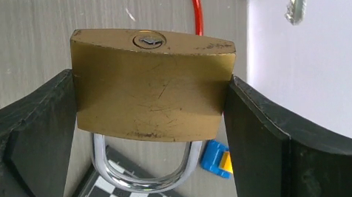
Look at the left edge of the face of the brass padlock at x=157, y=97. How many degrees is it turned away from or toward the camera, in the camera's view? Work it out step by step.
Normal (right, down, forward): x=0.10, y=0.61, z=-0.79
Result: 3° toward.
